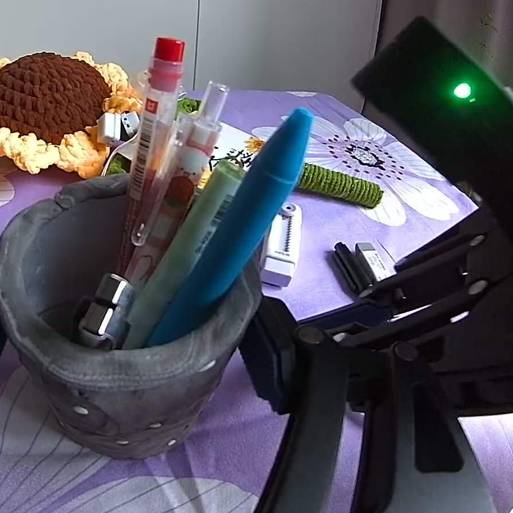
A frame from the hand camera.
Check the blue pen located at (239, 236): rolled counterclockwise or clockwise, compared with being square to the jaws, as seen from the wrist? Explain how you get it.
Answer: Ends: lower (157, 354); upper (308, 111)
Axis, upper to lower (right, down, forward): [-0.51, 0.75, 0.43]
Fingers: [-0.35, -0.48, 0.81]
Result: clockwise
